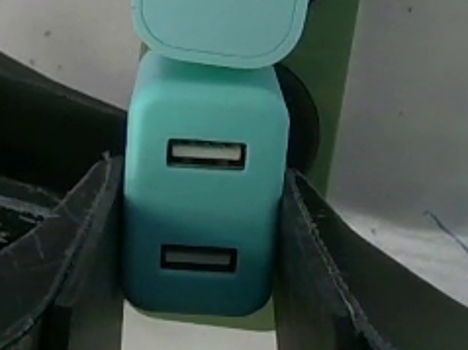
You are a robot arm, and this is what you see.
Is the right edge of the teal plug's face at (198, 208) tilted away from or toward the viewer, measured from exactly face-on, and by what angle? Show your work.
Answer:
Normal (right, down, forward): x=0.05, y=0.31, z=-0.95
Result: 0°
